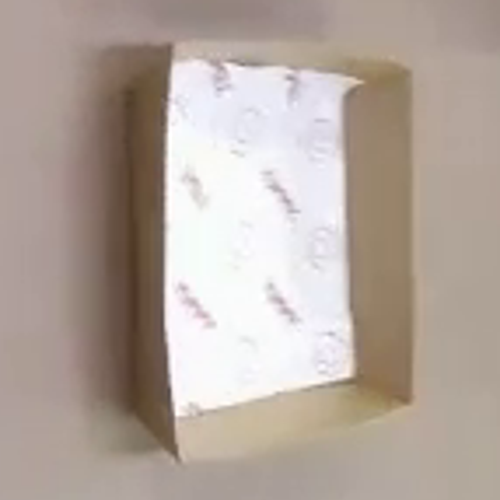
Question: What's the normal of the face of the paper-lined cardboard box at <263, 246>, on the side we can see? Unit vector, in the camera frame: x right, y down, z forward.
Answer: (0.71, 0.03, -0.71)

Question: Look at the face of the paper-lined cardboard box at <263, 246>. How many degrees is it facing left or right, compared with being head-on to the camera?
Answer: 46° right

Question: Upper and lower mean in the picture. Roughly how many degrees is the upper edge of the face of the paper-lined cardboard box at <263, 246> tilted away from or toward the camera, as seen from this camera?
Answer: 2° toward the camera

